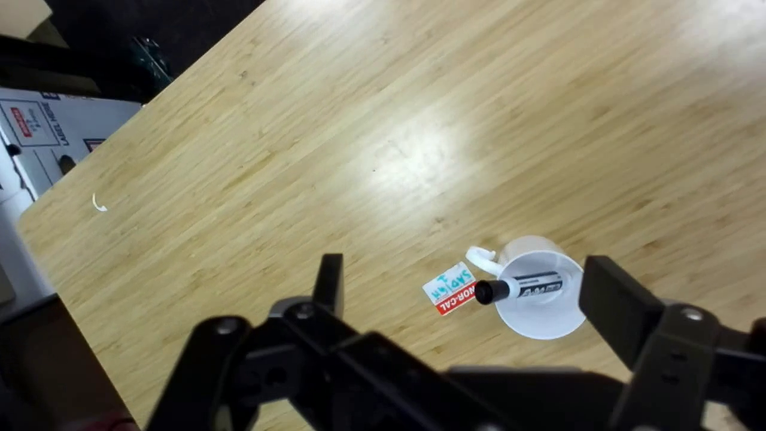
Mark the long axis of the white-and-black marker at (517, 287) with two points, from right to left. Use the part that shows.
(562, 280) and (474, 294)
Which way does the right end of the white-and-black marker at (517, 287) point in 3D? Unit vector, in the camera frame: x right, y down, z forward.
[0.85, -0.02, 0.52]
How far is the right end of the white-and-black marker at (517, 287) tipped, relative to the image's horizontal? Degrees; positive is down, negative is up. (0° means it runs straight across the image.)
-9
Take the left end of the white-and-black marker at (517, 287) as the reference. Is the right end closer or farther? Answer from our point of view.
Farther
